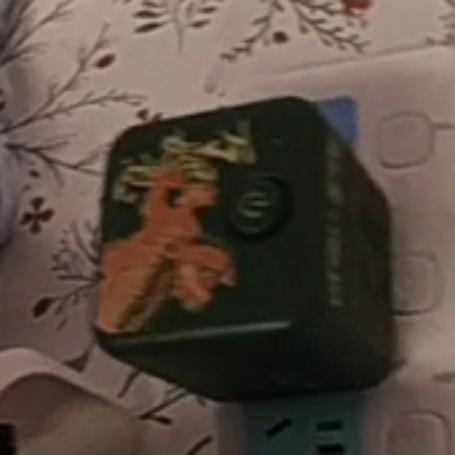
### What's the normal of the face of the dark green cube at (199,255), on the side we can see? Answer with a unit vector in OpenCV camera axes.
x=-0.43, y=-0.35, z=-0.83

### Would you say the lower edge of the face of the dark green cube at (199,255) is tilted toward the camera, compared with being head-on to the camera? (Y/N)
Y

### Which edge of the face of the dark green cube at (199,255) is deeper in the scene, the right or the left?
the left edge

